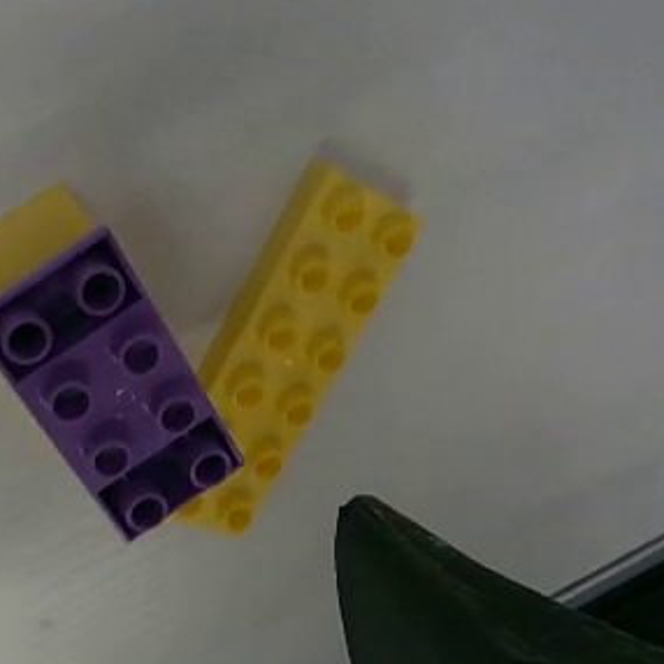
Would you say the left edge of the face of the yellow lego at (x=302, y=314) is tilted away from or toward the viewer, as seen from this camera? Toward the viewer
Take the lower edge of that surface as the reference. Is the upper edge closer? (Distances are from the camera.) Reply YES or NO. YES
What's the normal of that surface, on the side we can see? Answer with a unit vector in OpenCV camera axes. (0.46, 0.35, -0.82)
